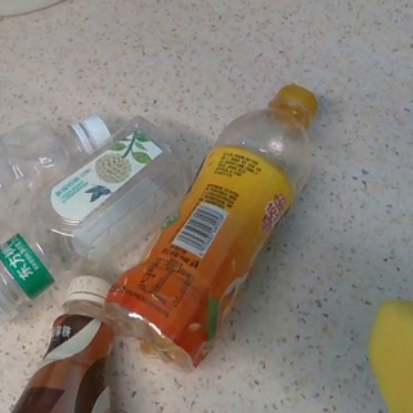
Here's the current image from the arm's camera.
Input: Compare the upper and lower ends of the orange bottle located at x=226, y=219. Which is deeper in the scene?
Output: Upper
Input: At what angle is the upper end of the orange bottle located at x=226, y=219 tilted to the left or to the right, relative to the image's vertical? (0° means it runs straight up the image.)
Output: Right by 32°
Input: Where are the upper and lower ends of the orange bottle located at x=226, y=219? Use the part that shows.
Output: x=306, y=90 and x=144, y=349
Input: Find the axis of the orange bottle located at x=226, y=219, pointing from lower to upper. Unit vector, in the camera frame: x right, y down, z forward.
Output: [0.49, -0.74, 0.47]
